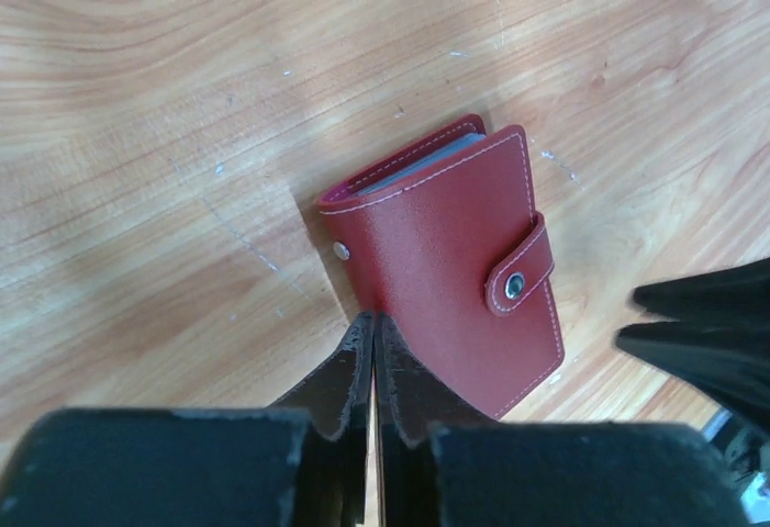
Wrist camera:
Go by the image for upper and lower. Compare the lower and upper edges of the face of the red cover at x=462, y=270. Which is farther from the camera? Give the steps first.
Normal (right, down, forward): (0.53, 0.19, -0.83)
Result: The lower edge
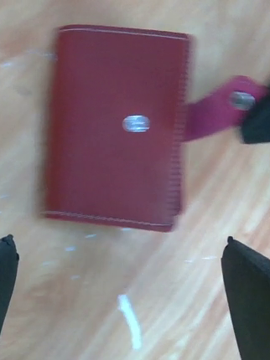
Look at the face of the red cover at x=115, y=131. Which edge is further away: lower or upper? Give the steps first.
Normal (right, down, forward): (-0.03, -0.14, -0.99)
Result: The upper edge
